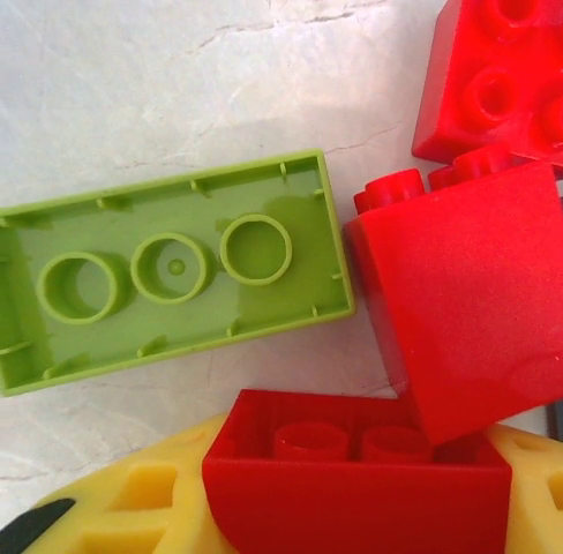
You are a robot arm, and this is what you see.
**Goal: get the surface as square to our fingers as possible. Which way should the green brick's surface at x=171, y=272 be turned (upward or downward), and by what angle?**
turn it down by 26°

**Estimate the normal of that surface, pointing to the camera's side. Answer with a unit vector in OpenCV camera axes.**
(-0.02, -0.01, -1.00)

